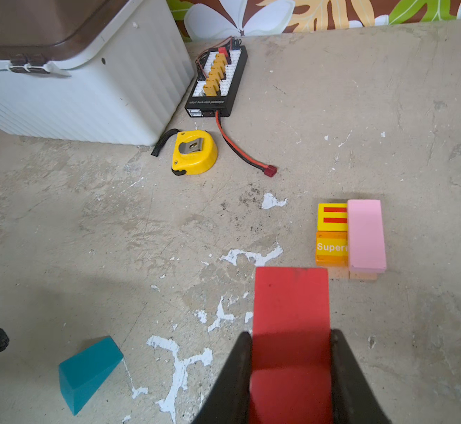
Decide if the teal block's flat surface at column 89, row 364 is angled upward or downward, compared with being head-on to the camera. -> Up
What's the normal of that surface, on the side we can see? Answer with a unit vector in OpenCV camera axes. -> (0.23, -0.84, -0.49)
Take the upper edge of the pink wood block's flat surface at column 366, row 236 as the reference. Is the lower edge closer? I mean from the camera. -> Yes
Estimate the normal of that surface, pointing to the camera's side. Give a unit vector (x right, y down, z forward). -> (-0.36, -0.43, -0.83)
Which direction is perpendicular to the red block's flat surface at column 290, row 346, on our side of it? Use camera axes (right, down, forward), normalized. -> (-0.23, -0.36, -0.90)
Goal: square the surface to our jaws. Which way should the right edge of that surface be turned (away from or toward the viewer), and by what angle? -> Turn it 2 degrees away from the viewer
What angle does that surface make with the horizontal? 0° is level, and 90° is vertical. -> 9 degrees
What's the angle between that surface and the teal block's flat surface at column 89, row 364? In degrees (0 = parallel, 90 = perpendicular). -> 46 degrees
